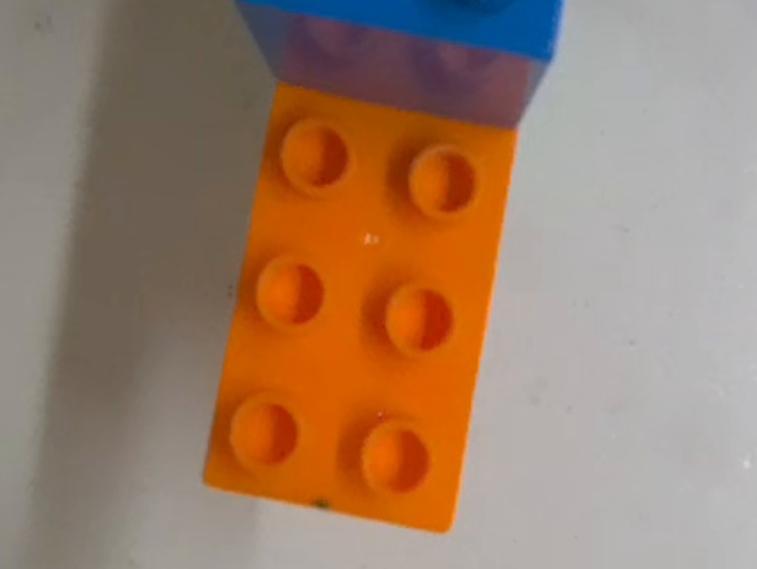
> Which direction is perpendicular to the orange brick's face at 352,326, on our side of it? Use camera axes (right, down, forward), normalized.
(-0.06, -0.01, -1.00)
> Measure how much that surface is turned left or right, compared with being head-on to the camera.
5 degrees left
